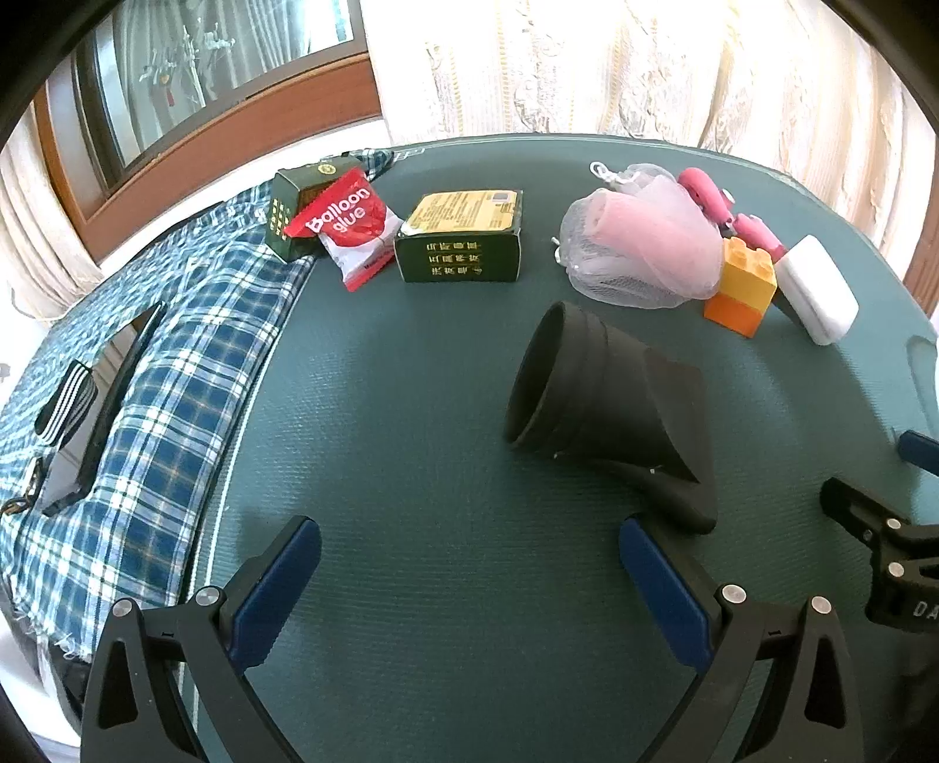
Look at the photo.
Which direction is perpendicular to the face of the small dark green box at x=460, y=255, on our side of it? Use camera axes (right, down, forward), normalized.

x=-0.16, y=0.78, z=-0.61

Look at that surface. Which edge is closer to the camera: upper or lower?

The upper edge

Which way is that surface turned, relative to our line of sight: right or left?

Left

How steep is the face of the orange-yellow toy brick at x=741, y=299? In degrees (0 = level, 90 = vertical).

89°

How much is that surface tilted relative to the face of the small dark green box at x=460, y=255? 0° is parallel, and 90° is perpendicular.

20°

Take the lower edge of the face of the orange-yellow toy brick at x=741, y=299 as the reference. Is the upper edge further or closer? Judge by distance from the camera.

Closer

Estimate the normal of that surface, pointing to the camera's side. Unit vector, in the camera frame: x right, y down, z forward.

x=-0.49, y=0.70, z=-0.52

